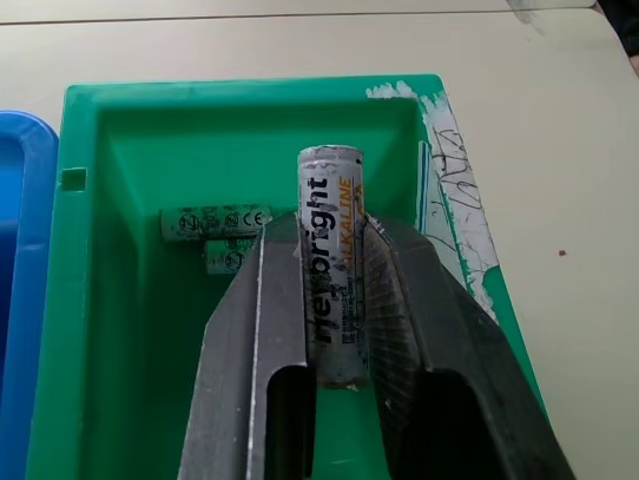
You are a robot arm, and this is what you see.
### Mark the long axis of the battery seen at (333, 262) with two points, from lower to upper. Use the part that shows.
(337, 386) and (328, 145)

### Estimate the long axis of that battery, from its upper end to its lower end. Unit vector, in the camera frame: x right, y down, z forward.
x=0.02, y=0.97, z=-0.23

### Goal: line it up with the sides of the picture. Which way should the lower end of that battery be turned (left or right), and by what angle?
Turn it 2 degrees left

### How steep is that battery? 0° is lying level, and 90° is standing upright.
8 degrees

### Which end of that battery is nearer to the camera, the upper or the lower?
Lower

